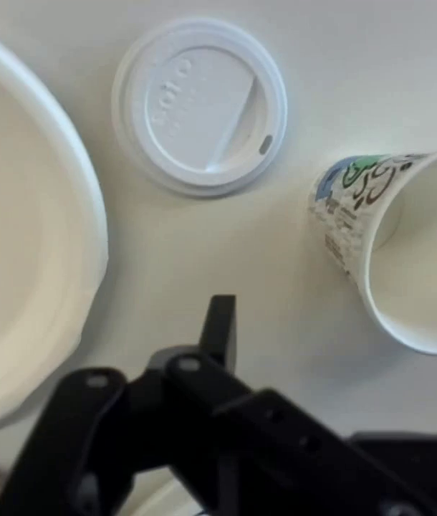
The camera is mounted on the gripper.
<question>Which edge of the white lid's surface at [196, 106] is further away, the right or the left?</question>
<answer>right</answer>
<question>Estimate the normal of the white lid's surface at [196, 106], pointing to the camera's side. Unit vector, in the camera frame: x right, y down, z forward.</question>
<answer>[0.20, 0.28, -0.94]</answer>
